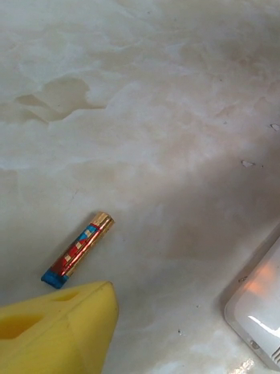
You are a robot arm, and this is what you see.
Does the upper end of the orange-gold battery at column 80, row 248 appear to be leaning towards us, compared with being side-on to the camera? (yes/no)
no
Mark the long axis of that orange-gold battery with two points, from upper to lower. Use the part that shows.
column 108, row 215 and column 48, row 284
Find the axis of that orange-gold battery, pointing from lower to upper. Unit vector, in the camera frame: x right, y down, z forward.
x=0.58, y=-0.70, z=0.42
